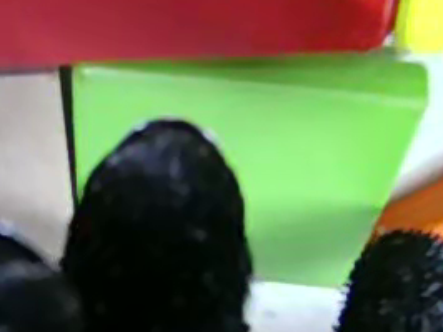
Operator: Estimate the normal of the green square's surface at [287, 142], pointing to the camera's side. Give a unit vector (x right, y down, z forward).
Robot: (0.02, 0.68, -0.74)
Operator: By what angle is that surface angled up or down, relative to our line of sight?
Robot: 41° down.
